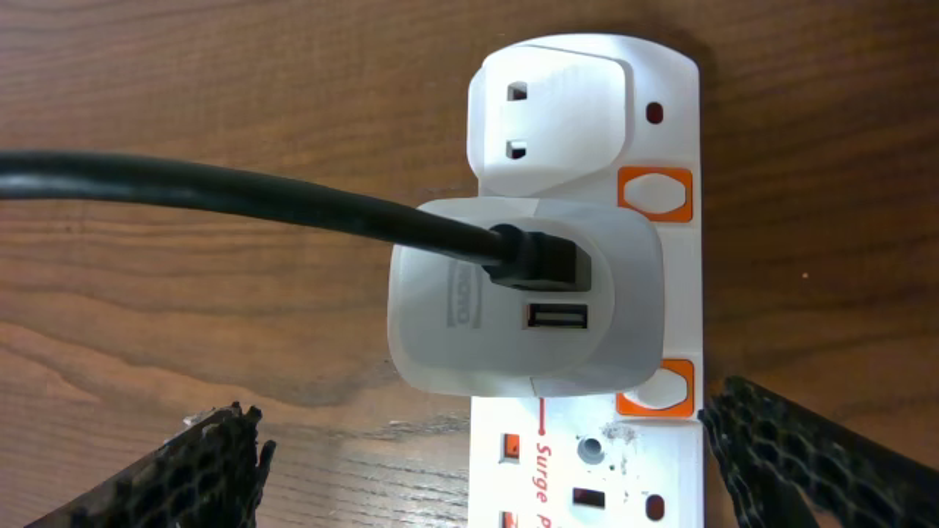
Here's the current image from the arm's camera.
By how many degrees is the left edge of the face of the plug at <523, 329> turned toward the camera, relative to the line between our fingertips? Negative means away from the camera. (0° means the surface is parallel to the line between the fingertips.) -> -19
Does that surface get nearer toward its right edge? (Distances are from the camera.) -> Yes.
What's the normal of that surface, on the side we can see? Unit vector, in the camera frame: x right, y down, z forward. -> x=-0.32, y=-0.06, z=-0.95
